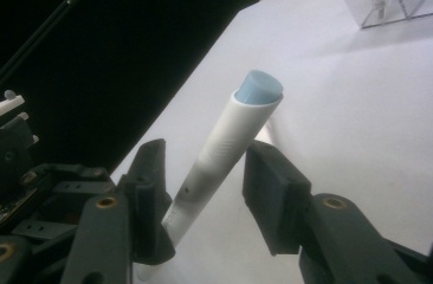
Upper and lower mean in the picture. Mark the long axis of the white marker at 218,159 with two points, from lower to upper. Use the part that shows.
165,239 and 272,77

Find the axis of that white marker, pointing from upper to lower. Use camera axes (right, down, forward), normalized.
x=-0.42, y=0.70, z=0.58

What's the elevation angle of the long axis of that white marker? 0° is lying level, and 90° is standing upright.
26 degrees

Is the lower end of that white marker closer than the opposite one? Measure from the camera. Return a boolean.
False

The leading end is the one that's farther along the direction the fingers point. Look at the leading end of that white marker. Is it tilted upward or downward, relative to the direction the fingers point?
Downward

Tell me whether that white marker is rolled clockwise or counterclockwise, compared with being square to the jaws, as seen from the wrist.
Clockwise

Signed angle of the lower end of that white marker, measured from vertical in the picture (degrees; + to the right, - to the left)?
-33

